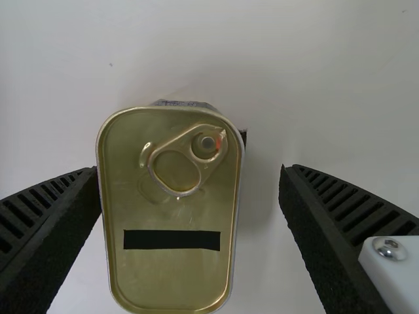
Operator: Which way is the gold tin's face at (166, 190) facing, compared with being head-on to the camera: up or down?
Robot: Down
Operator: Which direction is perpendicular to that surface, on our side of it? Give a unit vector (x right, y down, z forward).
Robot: x=0.05, y=0.33, z=-0.94
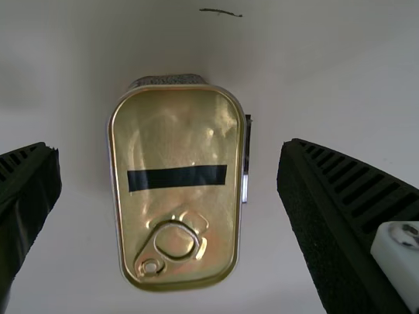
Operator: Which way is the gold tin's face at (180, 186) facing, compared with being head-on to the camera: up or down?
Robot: Down
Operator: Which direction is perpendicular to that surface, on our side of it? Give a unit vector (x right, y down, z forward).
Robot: x=0.20, y=0.37, z=-0.91
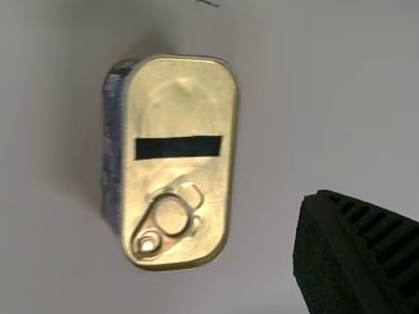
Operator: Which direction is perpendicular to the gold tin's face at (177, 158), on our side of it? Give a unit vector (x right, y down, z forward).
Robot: x=0.45, y=0.19, z=-0.87
